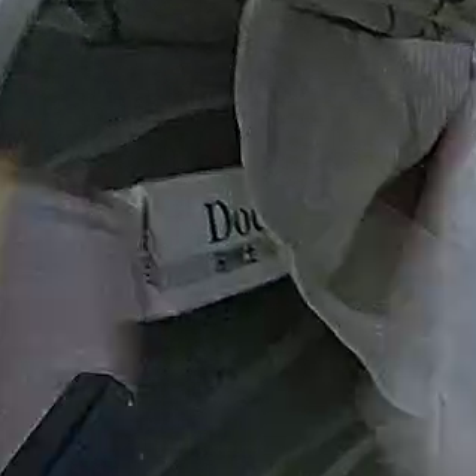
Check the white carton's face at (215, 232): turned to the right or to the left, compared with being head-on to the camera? Right
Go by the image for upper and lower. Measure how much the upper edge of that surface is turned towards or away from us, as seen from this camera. Away by 12°
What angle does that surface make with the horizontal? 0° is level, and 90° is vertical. 69°
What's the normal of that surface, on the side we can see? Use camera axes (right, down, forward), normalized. [0.59, -0.17, -0.79]
